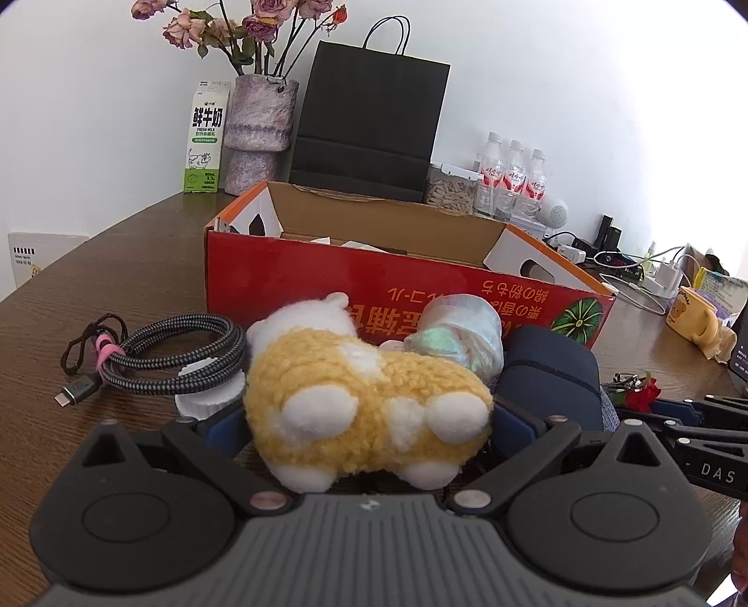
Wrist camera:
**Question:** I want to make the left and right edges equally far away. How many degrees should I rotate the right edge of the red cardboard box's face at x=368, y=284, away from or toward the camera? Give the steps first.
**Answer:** Normal (right, down, forward): [0.12, 0.52, -0.85]
Result: turn it toward the camera by 7 degrees

